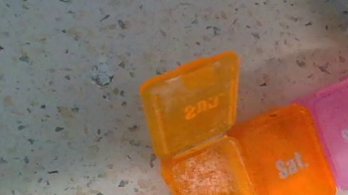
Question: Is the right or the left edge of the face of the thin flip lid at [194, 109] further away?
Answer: right

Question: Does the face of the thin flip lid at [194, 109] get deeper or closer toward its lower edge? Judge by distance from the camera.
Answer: deeper

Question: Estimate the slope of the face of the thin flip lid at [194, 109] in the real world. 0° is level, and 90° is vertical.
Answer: 24°

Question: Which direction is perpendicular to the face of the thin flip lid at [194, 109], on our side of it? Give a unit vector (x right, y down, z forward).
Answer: (0.30, 0.36, -0.88)

